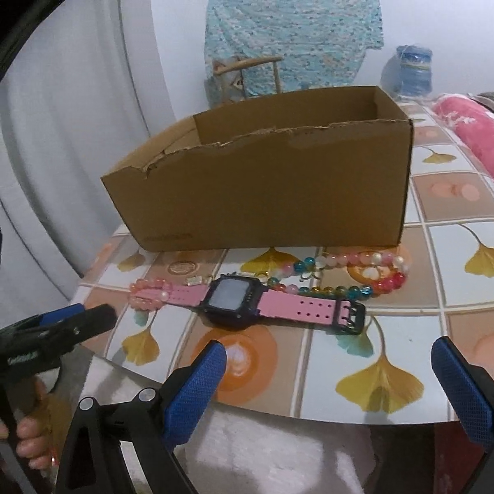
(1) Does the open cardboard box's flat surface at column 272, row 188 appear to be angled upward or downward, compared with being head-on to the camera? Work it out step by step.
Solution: Normal (right, down, forward): (-0.28, 0.71, -0.65)
Result: Down
